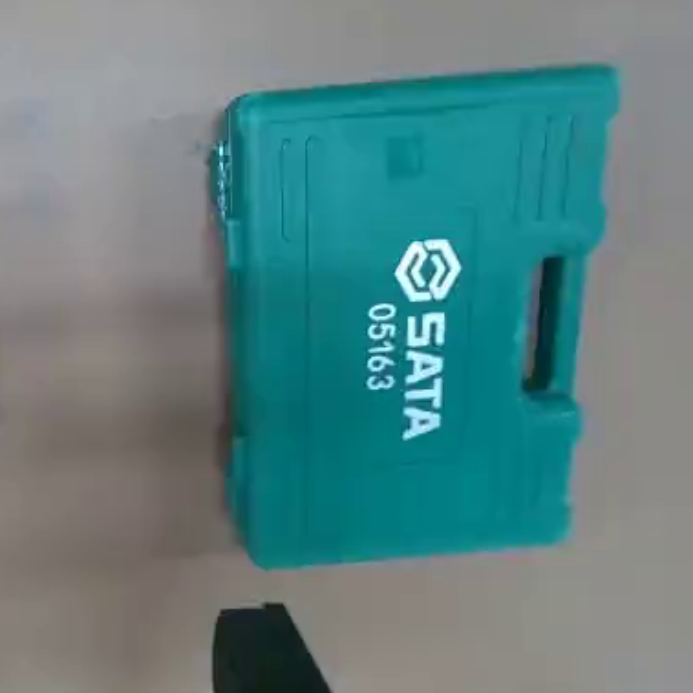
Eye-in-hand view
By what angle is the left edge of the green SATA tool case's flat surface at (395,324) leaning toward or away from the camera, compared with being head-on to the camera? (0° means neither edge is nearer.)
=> 23 degrees toward.
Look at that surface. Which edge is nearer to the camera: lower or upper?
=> Upper.
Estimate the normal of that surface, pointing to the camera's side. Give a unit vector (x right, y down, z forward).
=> (0.32, 0.22, -0.92)
